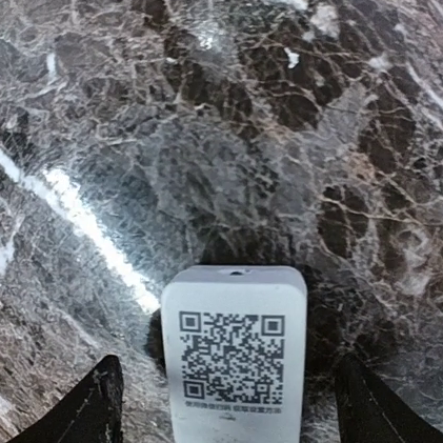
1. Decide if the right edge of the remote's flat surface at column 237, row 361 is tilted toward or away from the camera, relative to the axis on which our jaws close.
Toward the camera.
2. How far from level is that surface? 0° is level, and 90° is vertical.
1 degree.
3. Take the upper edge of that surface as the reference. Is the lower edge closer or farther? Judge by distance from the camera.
Farther.
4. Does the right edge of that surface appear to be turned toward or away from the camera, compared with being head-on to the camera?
Toward the camera.
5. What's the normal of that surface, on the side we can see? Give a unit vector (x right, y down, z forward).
(-0.17, 0.11, -0.98)
